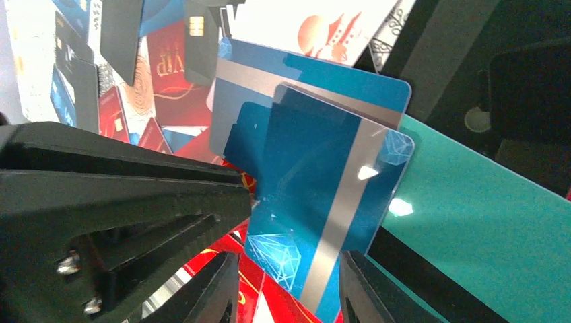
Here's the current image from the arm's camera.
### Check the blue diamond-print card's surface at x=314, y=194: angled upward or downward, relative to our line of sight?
Down.

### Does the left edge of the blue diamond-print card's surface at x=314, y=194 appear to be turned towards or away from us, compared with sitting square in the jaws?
Away.

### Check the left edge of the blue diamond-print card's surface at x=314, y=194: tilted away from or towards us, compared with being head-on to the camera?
Away.

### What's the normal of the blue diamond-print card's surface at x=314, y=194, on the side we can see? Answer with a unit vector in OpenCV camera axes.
x=-0.63, y=0.18, z=-0.75

